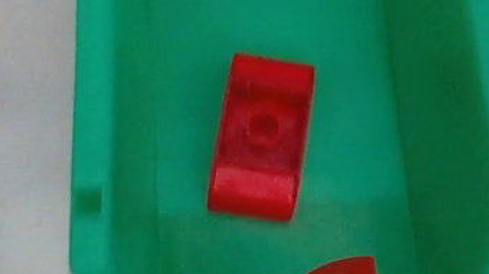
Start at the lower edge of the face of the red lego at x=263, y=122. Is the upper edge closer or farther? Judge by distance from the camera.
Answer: Farther.
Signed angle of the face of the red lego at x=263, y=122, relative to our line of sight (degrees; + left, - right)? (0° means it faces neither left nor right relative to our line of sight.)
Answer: -8
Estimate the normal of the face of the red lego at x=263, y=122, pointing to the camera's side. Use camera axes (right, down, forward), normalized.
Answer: (0.10, -0.28, -0.95)
